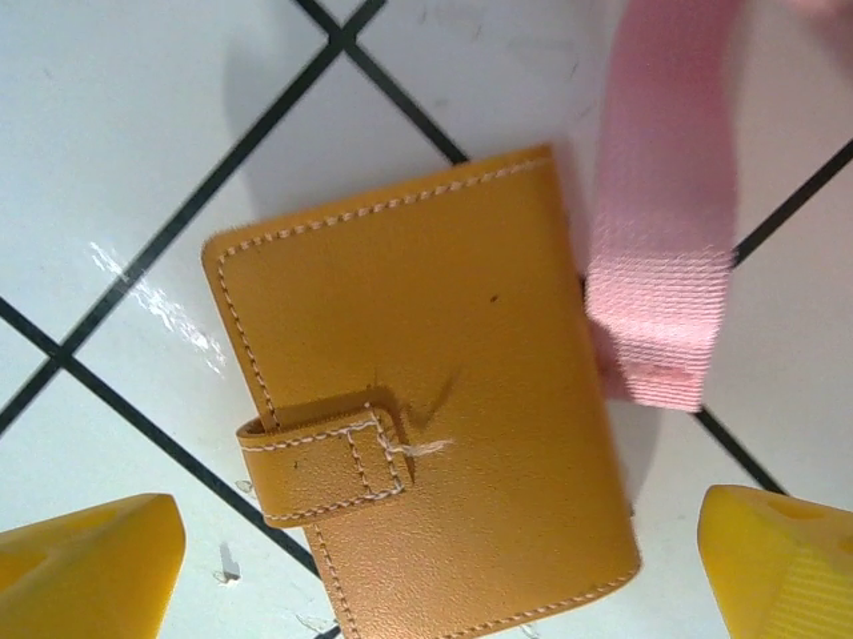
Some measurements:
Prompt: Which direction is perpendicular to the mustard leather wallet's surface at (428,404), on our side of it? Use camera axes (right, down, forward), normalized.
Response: (0.05, 0.14, -0.99)

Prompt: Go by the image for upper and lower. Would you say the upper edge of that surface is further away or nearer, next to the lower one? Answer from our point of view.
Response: Nearer

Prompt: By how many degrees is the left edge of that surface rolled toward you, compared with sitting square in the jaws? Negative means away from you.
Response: 4

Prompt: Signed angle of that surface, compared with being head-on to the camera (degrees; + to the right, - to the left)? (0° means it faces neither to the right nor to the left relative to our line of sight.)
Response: 4

